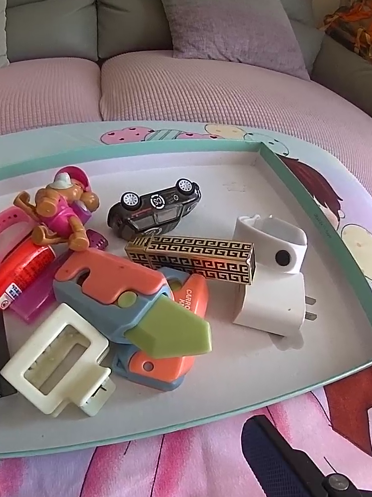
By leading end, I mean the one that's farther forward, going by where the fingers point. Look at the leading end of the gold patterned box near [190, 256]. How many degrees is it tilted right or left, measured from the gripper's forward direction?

55° left

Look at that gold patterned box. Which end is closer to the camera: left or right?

right

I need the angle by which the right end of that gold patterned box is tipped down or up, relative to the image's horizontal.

8° down

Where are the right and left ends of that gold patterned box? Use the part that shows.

[255, 266] and [125, 248]

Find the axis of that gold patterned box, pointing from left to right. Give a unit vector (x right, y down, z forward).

[0.93, 0.11, -0.36]

